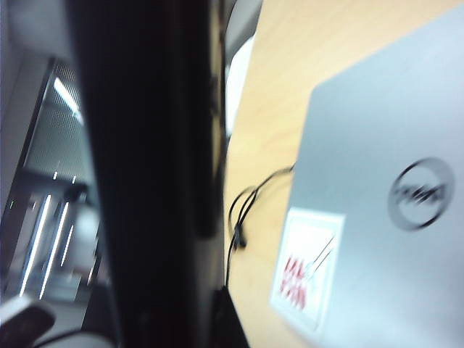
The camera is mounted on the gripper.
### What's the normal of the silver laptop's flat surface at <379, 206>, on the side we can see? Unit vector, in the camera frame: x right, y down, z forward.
x=-0.93, y=-0.23, z=-0.28

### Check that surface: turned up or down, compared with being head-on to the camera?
up

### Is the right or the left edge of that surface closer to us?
right

